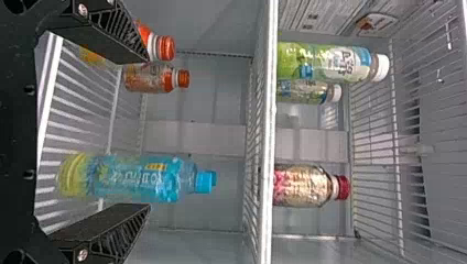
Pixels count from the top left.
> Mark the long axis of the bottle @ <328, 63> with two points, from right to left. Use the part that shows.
<388, 69> and <276, 59>
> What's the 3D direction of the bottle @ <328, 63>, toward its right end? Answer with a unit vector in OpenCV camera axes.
x=1.00, y=0.08, z=0.01
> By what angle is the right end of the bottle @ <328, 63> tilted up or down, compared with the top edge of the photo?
5 degrees down
